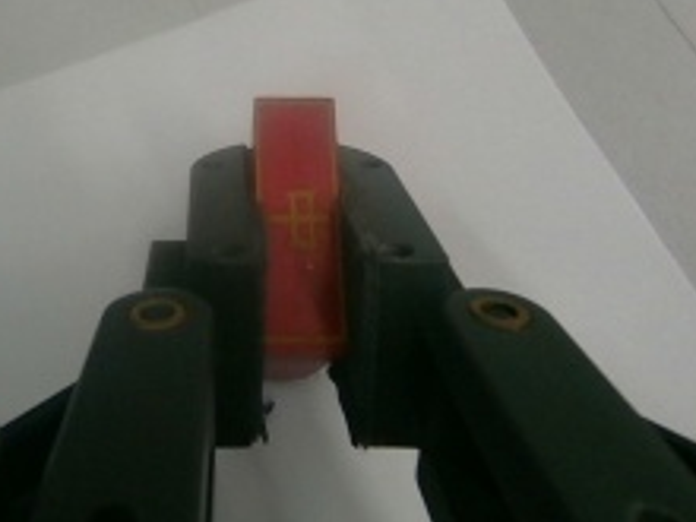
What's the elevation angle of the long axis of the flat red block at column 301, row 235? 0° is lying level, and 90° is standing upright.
1 degree
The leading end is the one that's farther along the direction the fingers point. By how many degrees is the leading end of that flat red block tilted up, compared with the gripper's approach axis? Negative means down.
50
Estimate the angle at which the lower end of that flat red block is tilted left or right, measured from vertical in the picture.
Right by 3 degrees
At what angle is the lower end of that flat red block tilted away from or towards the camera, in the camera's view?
Towards the camera by 17 degrees
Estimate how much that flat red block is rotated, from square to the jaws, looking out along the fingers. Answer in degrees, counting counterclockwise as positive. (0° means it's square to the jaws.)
1
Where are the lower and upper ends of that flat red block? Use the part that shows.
column 310, row 377 and column 293, row 97
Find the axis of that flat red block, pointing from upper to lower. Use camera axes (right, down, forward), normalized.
[0.07, 0.97, -0.24]
